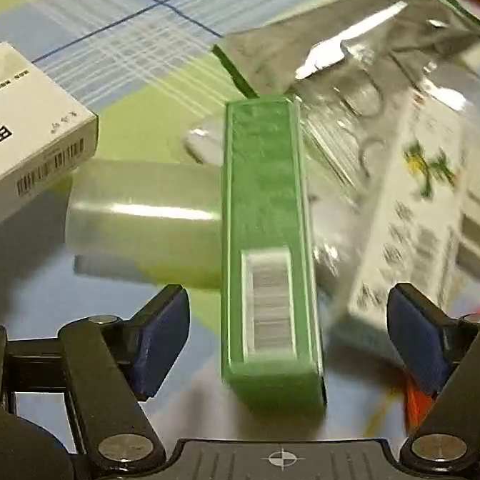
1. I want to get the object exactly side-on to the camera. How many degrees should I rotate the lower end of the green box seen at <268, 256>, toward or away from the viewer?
turn it 29° away from the viewer
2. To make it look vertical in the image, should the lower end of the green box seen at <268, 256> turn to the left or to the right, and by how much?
turn it 3° to the left
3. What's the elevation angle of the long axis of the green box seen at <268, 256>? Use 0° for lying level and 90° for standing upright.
8°
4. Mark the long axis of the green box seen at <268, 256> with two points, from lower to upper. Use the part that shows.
<276, 414> and <261, 97>
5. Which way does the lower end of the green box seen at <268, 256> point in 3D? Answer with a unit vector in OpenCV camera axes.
(0.02, 0.88, -0.47)
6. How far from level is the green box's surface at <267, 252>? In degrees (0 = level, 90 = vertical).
17°
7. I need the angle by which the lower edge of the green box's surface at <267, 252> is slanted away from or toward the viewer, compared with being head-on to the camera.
27° toward the viewer
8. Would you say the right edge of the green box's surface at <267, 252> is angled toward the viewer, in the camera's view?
yes
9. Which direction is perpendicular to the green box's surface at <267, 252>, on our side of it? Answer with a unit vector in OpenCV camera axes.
(-0.17, -0.46, -0.87)
